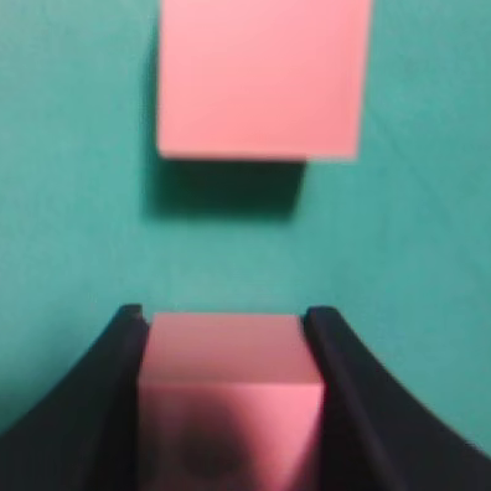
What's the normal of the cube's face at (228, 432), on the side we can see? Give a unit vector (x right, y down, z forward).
[0.07, 0.26, -0.96]
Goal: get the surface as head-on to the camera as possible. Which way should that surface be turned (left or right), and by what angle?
turn it left by 3°
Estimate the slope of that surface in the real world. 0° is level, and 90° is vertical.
5°
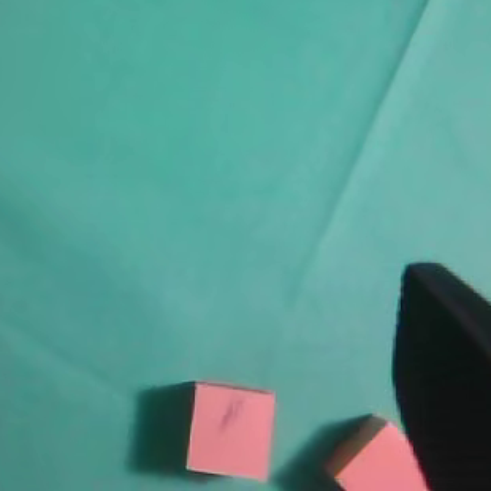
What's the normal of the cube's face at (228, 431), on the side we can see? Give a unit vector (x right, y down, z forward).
[0.08, -0.09, -0.99]
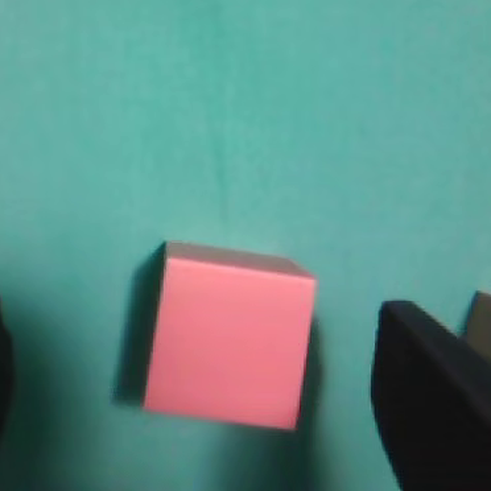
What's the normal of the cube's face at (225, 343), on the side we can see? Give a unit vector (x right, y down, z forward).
[0.12, 0.14, -0.98]
